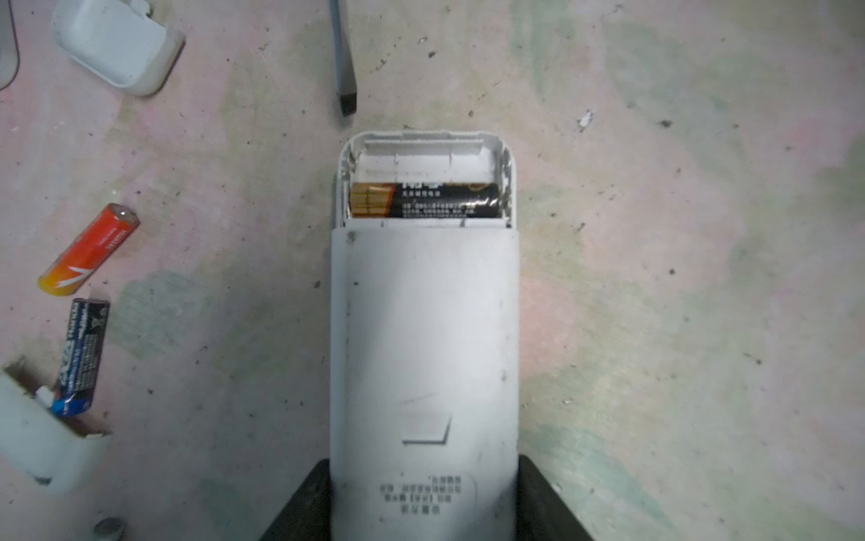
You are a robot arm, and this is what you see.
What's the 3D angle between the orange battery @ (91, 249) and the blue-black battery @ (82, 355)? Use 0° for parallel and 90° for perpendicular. 38°
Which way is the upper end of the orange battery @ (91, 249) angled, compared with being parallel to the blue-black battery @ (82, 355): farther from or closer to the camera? closer to the camera
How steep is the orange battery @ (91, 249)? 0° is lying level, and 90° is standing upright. 1°
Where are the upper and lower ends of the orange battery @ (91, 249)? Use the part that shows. (127, 207) and (52, 295)
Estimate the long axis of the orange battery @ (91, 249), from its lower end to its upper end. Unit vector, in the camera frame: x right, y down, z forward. (0.75, -0.67, -0.03)
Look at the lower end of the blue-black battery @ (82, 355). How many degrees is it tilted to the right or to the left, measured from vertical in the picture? 10° to the left
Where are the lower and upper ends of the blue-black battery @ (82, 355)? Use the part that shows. (71, 415) and (92, 299)
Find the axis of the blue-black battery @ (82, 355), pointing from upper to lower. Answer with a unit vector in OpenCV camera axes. (-0.18, 0.98, -0.09)
